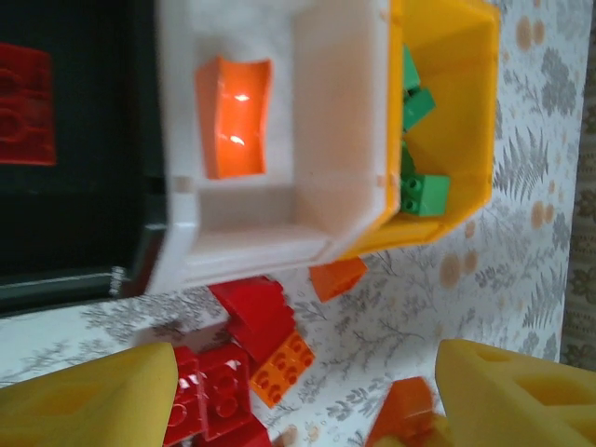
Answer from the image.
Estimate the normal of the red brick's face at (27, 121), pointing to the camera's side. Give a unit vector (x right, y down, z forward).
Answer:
[0.70, 0.09, -0.71]
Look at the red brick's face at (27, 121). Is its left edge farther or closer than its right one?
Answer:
closer
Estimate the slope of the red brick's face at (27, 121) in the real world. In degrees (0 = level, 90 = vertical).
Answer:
9°
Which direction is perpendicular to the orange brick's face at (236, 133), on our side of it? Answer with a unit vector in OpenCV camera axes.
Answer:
[0.60, 0.36, -0.72]
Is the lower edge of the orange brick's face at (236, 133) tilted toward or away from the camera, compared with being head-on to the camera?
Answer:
away from the camera
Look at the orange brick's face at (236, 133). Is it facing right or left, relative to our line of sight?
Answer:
right
